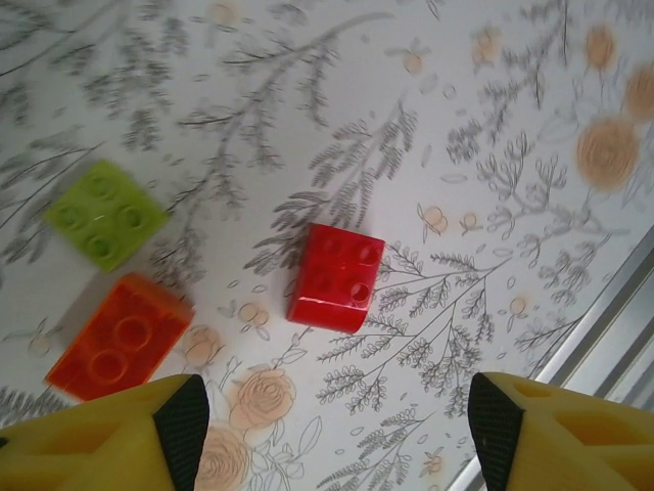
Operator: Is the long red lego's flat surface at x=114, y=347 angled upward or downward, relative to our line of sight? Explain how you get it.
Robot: Normal (right, down, forward): x=0.21, y=0.10, z=-0.97
Result: downward
